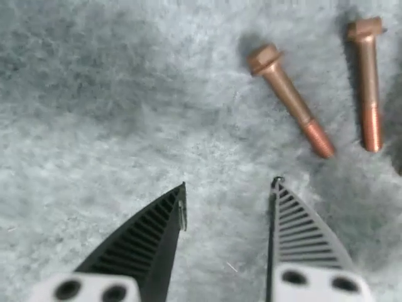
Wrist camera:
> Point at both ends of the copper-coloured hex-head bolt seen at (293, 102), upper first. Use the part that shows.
(256, 49) and (330, 156)
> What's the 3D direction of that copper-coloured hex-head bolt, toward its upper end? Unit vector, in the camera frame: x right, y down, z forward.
[-0.61, -0.77, -0.18]
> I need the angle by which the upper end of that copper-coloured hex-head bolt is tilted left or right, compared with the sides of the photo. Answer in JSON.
{"direction": "left", "degrees": 35}
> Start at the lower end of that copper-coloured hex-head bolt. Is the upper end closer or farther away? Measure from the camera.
Closer.
